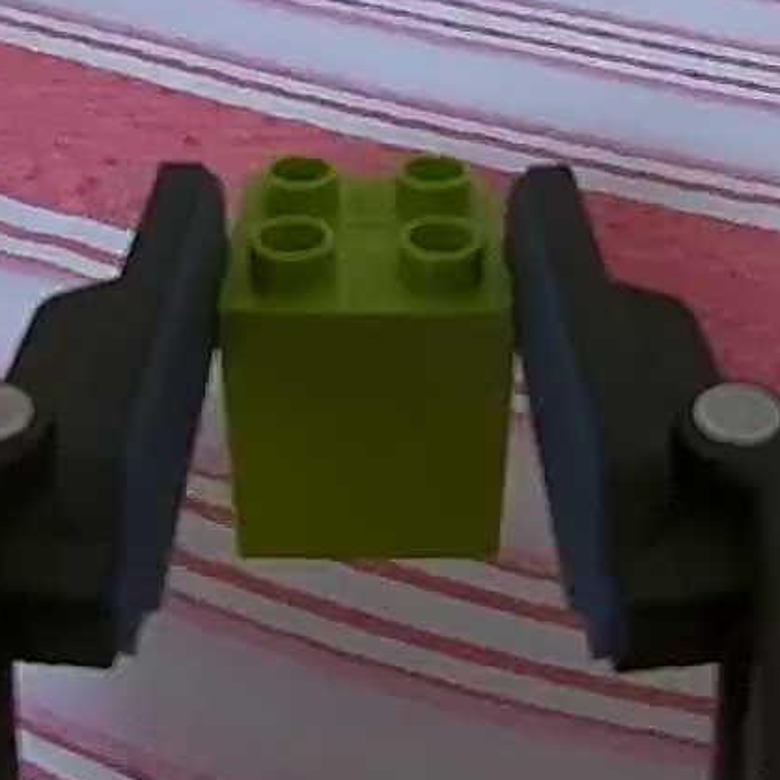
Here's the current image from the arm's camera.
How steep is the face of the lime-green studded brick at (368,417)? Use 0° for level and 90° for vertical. 84°.
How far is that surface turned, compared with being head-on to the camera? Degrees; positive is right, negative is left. -2
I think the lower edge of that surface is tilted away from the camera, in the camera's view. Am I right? Yes.
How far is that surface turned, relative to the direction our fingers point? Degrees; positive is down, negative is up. 7
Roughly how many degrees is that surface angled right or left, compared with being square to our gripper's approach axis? 2° left.
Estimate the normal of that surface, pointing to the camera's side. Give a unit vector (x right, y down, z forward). [-0.01, 0.72, -0.70]
